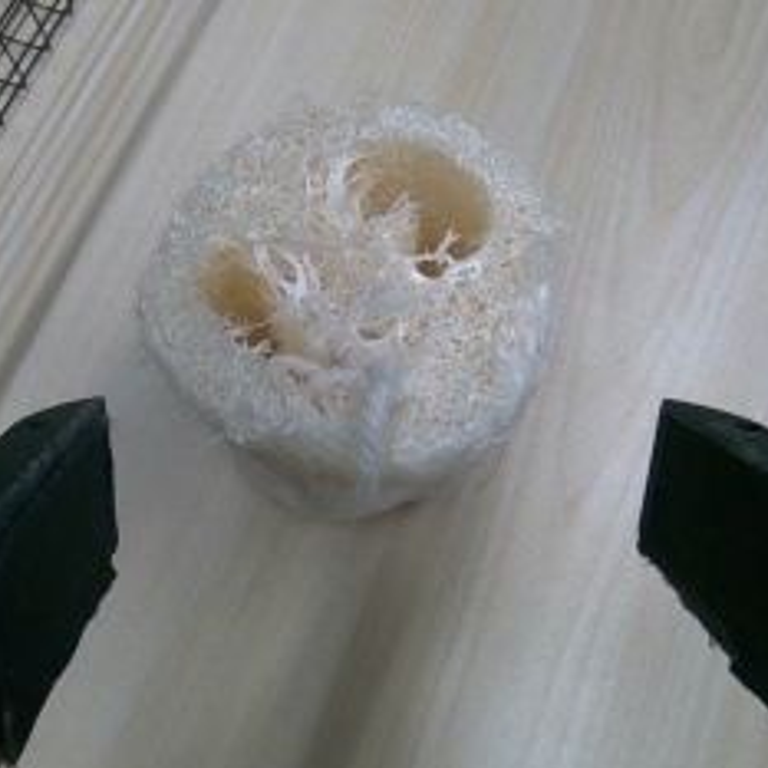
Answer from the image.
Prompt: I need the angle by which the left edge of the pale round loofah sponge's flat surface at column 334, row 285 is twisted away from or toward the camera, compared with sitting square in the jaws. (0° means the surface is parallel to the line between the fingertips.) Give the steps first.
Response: Normal (right, down, forward): x=-0.01, y=-0.46, z=-0.89
Line between the fingertips: x=1.00, y=0.01, z=0.09
Result: 5° away

